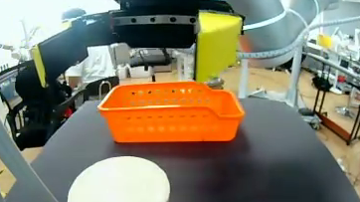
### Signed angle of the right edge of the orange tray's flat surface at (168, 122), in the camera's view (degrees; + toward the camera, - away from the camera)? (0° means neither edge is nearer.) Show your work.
Normal (right, down, forward): (-0.01, 0.54, -0.84)
Result: 4

